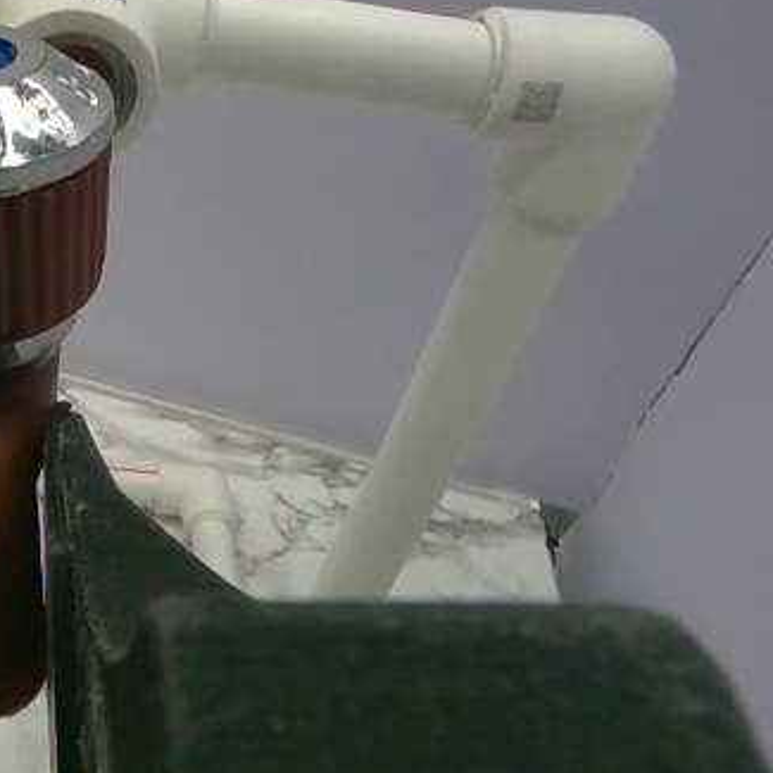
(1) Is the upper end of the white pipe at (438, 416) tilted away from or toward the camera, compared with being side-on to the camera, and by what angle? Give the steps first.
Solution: Ends: upper (537, 216); lower (340, 609)
Axis, lower to upper (right, down, forward): [0.32, -0.75, -0.57]
Result: 37 deg toward
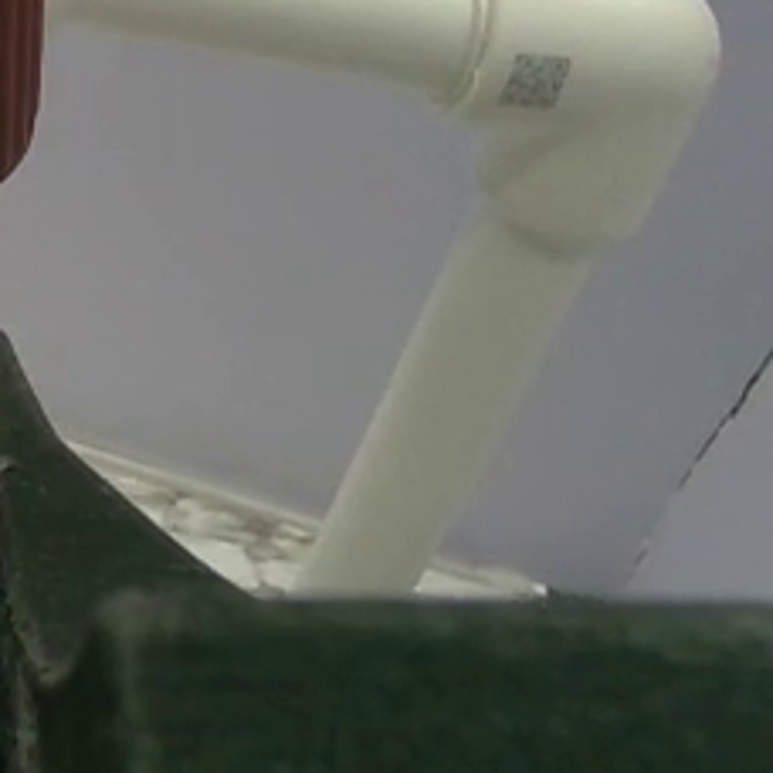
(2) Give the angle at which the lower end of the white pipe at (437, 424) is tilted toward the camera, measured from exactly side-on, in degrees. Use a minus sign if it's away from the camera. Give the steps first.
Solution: Ends: lower (342, 616); upper (531, 231)
Axis, upper to lower (right, down, forward): [-0.35, 0.76, 0.55]
Result: -34
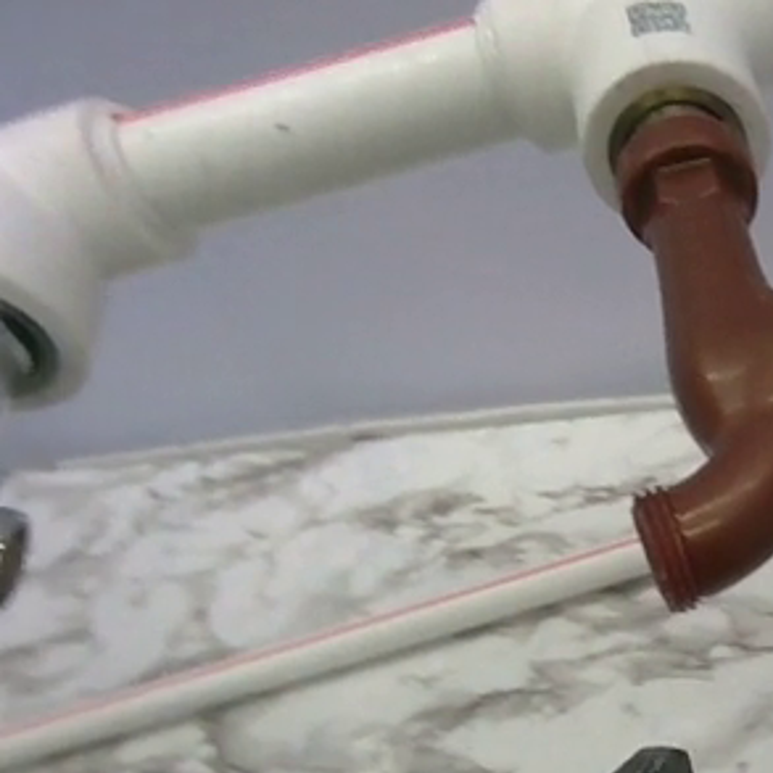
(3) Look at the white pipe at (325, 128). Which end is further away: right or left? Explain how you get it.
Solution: Ends: left (134, 183); right (499, 78)
Axis, right to left (right, down, forward): [-0.91, 0.33, 0.26]
Result: left
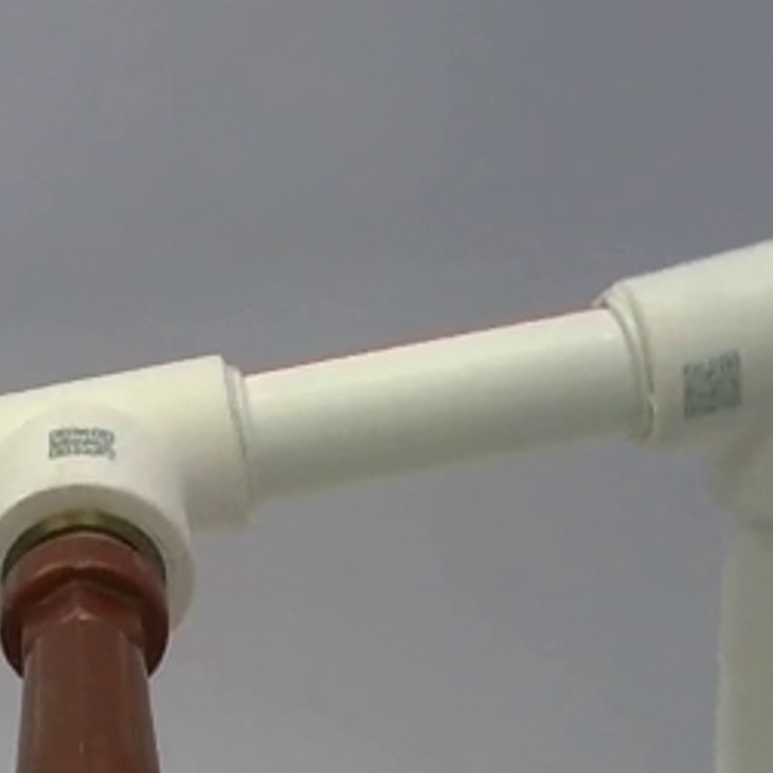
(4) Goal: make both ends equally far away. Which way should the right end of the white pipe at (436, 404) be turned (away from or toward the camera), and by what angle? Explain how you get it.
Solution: Ends: right (639, 360); left (248, 445)
Axis, left to right (right, down, forward): [0.97, -0.19, 0.15]
Result: turn it 11 deg toward the camera
